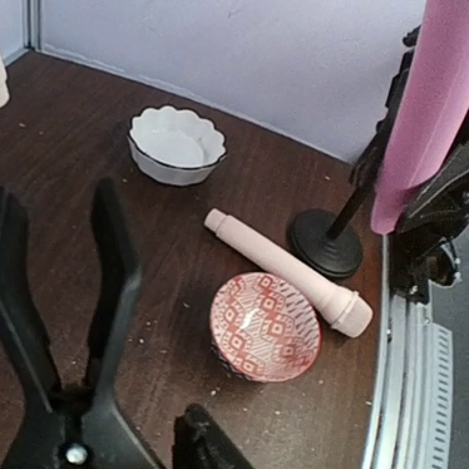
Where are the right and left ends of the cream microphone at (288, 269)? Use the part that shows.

(366, 327) and (208, 213)

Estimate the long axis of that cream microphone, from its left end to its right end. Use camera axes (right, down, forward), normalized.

(0.80, 0.55, -0.22)

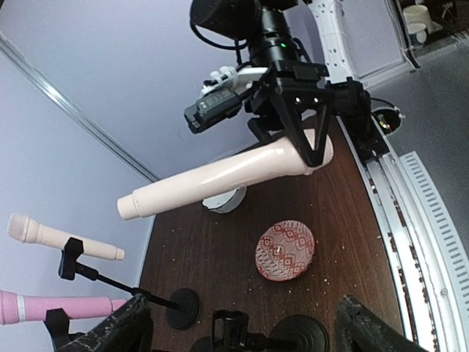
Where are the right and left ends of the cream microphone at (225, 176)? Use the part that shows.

(332, 144) and (118, 210)

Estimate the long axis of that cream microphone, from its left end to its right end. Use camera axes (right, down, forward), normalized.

(0.96, -0.29, -0.04)

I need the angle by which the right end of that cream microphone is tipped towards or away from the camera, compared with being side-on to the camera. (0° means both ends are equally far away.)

Towards by 5 degrees.

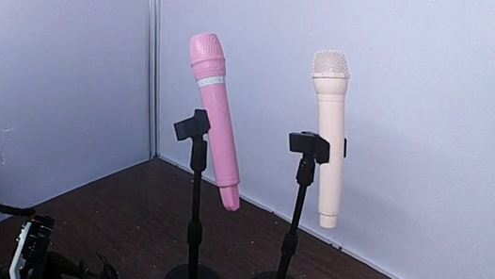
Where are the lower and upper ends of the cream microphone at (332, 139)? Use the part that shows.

(329, 228) and (328, 50)

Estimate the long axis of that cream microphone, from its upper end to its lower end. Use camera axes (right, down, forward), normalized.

(0.07, 0.98, 0.18)

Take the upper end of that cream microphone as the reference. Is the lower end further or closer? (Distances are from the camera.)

Further.

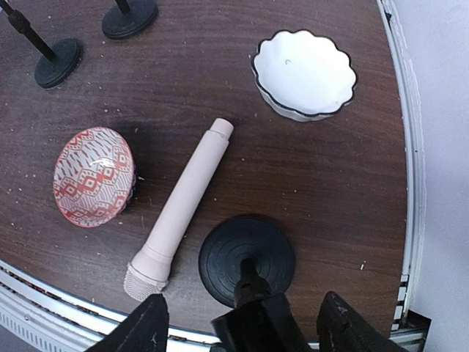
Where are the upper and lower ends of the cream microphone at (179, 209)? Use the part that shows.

(226, 120) and (137, 300)

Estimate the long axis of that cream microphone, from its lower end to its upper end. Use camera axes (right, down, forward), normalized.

(0.42, -0.87, 0.24)

